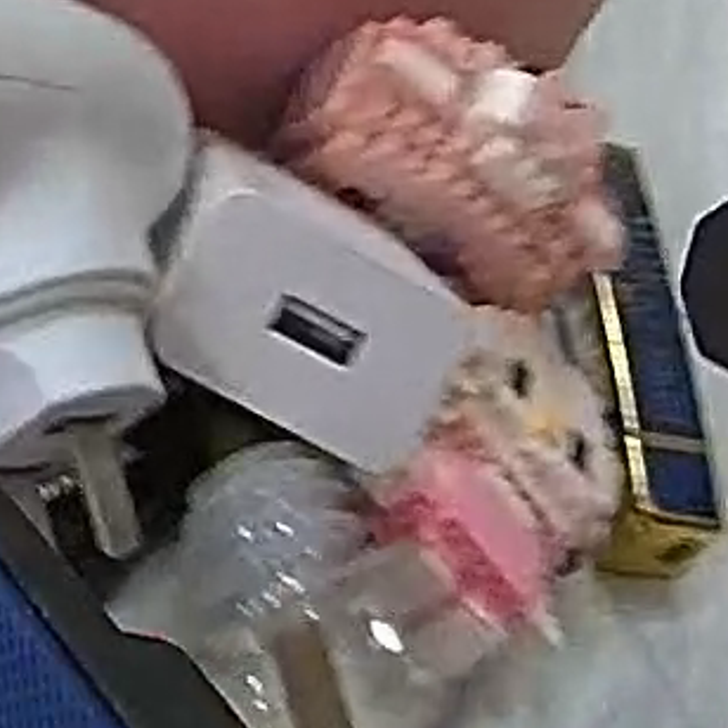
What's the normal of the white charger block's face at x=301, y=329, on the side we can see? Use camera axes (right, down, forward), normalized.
(0.34, 0.26, -0.90)
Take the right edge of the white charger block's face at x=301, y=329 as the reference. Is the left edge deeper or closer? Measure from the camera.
Closer
